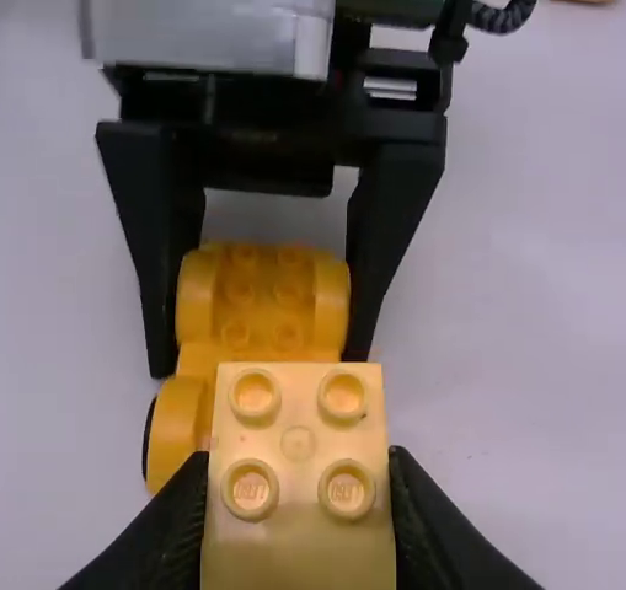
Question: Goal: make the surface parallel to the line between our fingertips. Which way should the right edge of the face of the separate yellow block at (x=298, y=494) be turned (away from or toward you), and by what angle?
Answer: Turn it 2 deg toward me.

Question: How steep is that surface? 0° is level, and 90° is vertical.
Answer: 12 deg.

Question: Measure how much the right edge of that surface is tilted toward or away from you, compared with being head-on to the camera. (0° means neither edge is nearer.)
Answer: 2 deg away from me.

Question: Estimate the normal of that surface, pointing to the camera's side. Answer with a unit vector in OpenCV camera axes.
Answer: x=0.06, y=-0.39, z=-0.92

